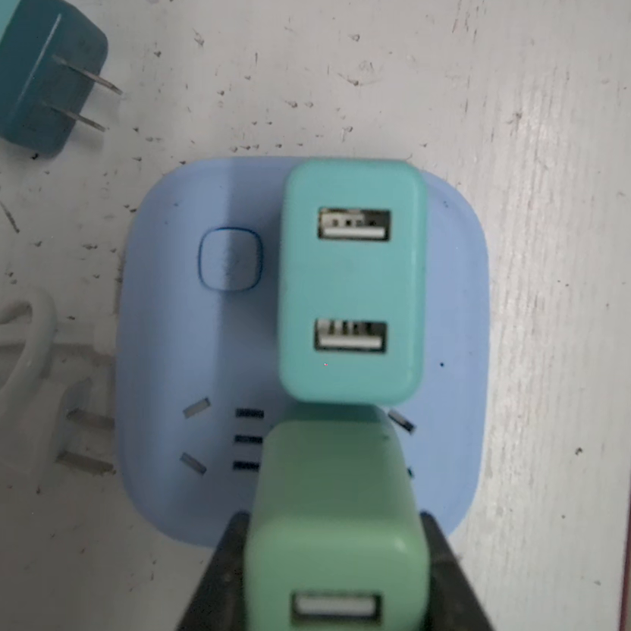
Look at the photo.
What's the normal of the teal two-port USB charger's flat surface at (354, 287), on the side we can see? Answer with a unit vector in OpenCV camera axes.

(-0.04, 0.12, -0.99)

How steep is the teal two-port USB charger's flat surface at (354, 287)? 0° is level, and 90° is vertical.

1 degree

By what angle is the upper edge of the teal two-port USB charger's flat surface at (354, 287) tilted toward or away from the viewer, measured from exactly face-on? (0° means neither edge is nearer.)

toward the viewer by 4 degrees

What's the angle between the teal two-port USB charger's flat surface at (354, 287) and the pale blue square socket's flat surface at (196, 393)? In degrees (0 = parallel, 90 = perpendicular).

3 degrees

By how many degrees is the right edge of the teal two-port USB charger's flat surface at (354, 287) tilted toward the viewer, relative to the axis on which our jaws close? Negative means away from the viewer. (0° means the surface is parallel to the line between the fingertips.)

2

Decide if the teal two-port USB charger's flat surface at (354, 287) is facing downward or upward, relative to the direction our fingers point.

upward

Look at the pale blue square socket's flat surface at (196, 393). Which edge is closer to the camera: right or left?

the right edge

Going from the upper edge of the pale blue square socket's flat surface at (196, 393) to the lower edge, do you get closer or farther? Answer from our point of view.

farther

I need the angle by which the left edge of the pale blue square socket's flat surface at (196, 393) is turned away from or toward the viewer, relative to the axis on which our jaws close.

away from the viewer by 4 degrees

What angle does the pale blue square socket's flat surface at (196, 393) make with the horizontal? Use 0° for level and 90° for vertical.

2 degrees

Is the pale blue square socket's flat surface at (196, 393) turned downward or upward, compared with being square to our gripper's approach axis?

upward

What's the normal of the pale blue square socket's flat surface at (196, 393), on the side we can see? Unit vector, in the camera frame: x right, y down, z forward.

(-0.09, 0.11, -0.99)

